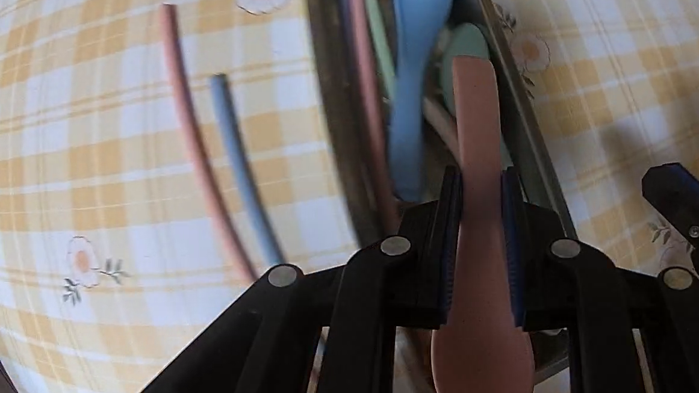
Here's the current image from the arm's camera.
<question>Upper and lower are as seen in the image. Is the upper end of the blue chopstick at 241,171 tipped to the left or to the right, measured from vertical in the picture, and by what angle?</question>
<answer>18° left</answer>
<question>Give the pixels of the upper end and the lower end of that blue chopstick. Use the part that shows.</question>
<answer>216,74 and 278,264</answer>
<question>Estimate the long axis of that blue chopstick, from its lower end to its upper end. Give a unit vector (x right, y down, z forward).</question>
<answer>x=-0.39, y=-0.92, z=0.05</answer>
